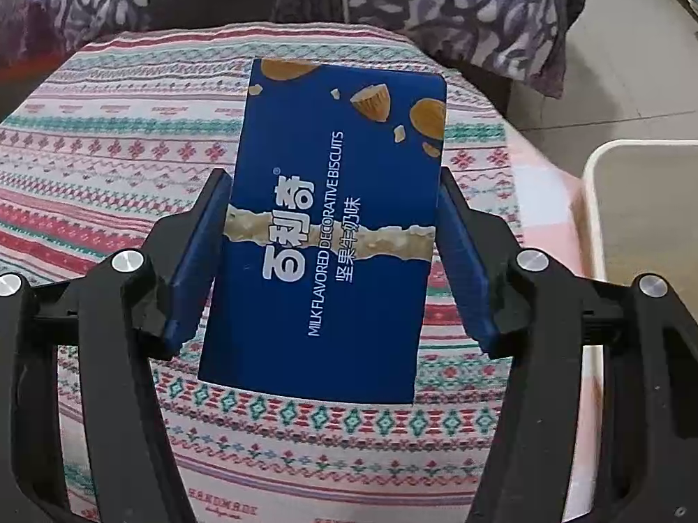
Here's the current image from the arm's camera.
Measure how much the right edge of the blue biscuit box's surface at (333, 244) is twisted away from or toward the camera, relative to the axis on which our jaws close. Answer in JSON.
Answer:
{"direction": "toward", "degrees": 1}
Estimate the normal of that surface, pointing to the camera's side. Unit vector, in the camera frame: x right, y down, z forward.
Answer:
x=0.02, y=-0.03, z=-1.00
